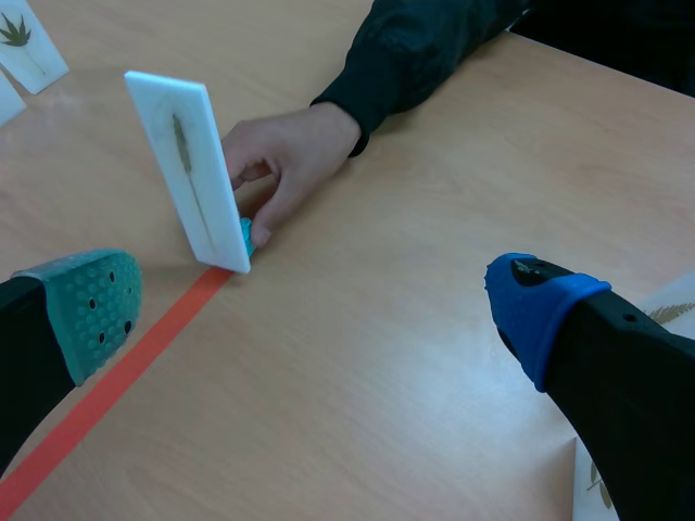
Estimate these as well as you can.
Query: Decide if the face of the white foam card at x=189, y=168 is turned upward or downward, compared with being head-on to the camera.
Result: downward
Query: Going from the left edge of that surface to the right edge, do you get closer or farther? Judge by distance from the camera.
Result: closer
